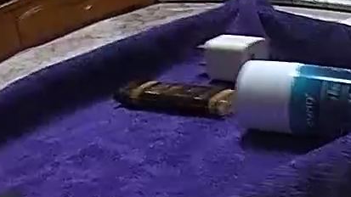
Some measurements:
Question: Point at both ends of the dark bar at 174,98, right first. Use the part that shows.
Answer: 233,104 and 115,94

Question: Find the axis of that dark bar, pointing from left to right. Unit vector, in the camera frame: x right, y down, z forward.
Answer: x=0.79, y=0.10, z=-0.61

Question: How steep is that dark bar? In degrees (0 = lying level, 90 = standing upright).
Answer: 2 deg

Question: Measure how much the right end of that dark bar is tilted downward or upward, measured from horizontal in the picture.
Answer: Downward by 5 deg

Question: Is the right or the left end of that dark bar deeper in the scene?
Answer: The left end

